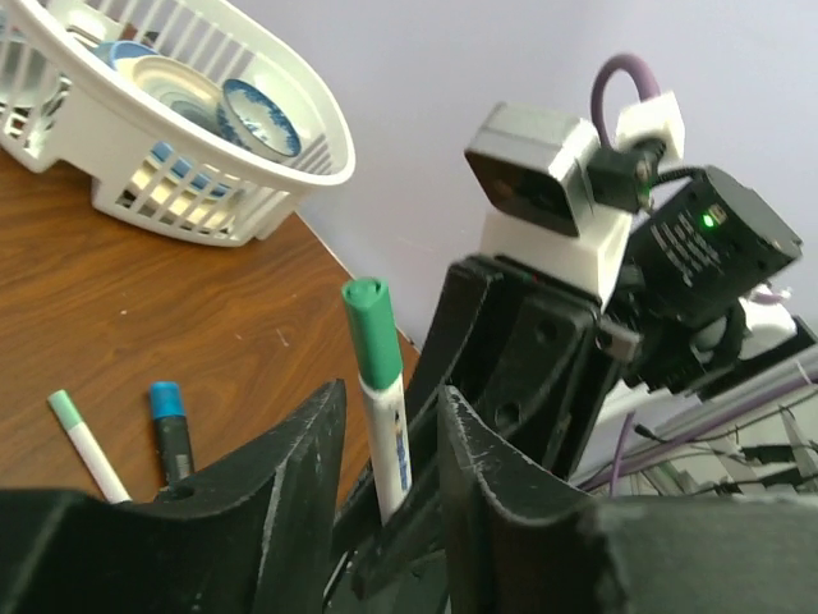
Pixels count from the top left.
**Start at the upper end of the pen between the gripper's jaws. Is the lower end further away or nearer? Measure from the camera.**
further away

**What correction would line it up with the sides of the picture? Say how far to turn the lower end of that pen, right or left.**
turn it 8 degrees left

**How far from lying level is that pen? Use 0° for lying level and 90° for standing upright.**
43 degrees

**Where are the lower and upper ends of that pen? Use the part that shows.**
(400, 520) and (366, 277)

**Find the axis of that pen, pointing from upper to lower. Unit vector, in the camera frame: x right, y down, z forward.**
x=0.06, y=0.77, z=0.63

